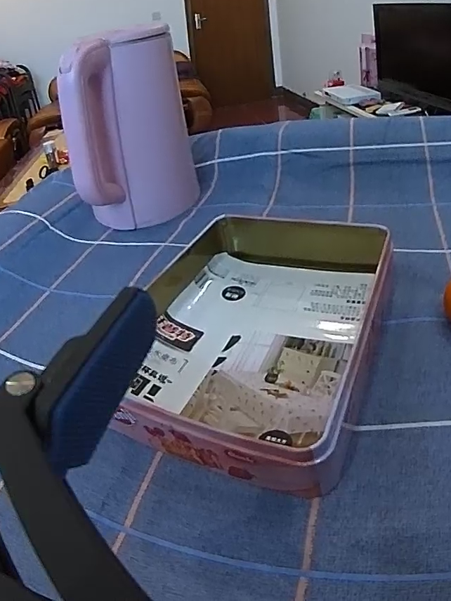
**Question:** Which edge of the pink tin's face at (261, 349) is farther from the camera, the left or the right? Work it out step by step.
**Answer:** Normal (right, down, forward): x=-0.17, y=-0.77, z=-0.61
Result: Left.

